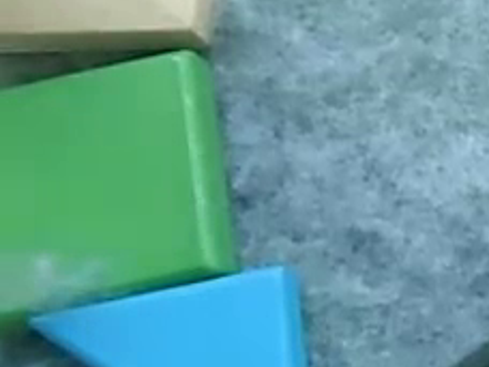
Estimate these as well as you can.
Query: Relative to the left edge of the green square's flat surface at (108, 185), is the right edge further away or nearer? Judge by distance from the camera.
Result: Nearer
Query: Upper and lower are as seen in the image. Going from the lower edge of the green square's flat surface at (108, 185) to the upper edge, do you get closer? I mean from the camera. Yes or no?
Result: No
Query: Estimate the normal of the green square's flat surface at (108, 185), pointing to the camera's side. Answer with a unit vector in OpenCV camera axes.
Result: (-0.37, -0.23, -0.90)
